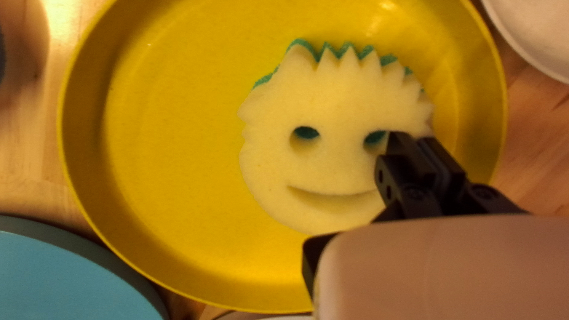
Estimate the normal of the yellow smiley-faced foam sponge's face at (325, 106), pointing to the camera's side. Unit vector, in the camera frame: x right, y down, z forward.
[-0.05, 0.39, -0.92]
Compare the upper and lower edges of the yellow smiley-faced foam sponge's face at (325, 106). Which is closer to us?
upper
